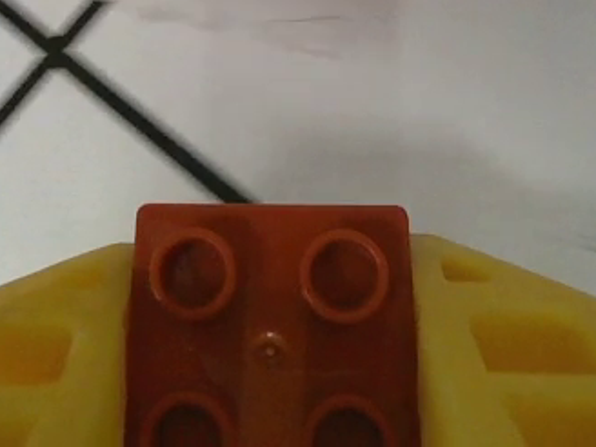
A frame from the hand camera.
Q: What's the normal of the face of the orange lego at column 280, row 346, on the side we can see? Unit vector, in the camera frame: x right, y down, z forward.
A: [0.01, -0.08, -1.00]
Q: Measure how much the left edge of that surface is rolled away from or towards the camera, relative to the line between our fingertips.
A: Away by 2°.
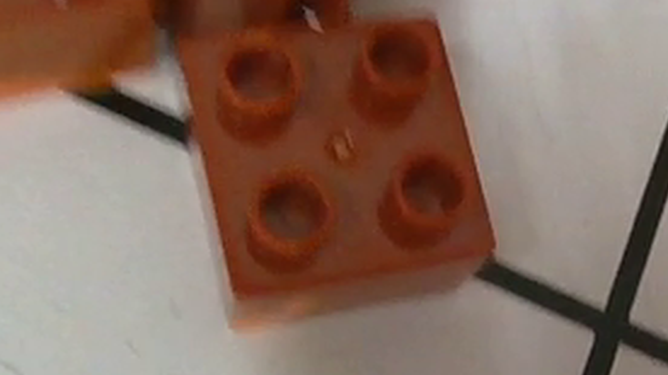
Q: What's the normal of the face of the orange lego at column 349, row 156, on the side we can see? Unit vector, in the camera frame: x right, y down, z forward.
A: [0.10, -0.27, -0.96]
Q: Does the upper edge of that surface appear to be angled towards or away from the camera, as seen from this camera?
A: Away.
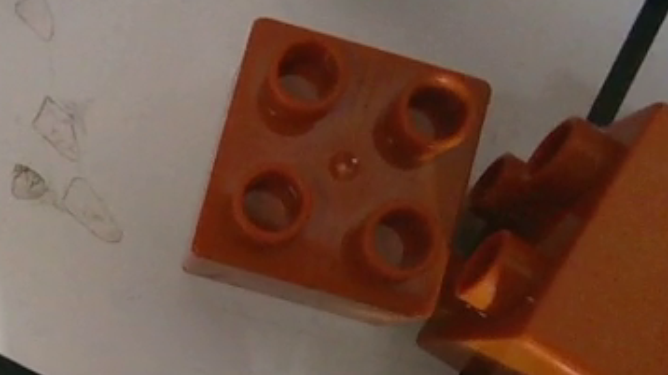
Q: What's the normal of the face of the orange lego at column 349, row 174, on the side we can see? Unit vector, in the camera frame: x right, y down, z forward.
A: [0.24, -0.19, -0.95]
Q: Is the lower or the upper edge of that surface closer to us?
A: Lower.
